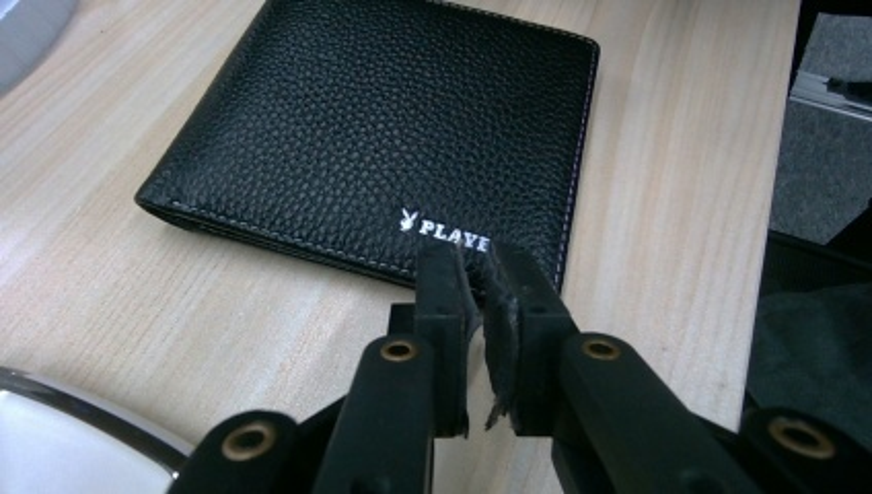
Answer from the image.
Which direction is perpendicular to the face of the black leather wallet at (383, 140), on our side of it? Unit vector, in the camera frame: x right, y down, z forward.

(0.04, -0.40, -0.91)

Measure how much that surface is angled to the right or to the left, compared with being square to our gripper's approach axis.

Right by 3°.

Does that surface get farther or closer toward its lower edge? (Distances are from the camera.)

Closer.

